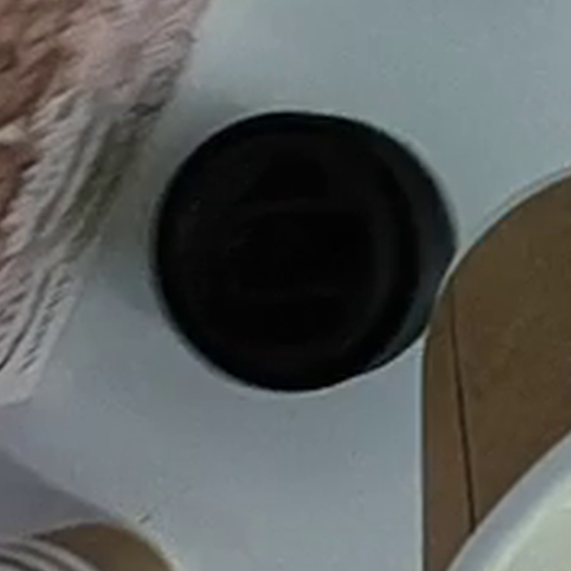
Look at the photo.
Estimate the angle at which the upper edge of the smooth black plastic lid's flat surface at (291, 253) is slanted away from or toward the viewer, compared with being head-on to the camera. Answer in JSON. {"direction": "away", "degrees": 5}
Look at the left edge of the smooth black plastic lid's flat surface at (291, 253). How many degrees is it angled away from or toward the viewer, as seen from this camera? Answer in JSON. {"direction": "away", "degrees": 6}
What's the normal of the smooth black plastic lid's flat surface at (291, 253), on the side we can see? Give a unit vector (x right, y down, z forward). (-0.12, -0.05, -0.99)
